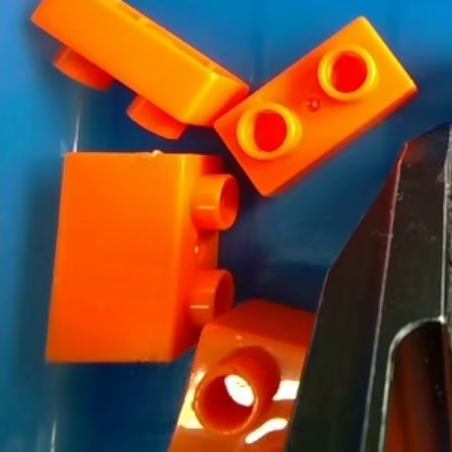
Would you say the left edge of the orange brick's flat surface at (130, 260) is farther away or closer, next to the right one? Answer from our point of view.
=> farther away
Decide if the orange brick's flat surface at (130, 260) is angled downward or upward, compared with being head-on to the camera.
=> down
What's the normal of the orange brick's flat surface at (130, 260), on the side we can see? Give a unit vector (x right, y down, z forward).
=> x=-0.36, y=0.10, z=-0.93
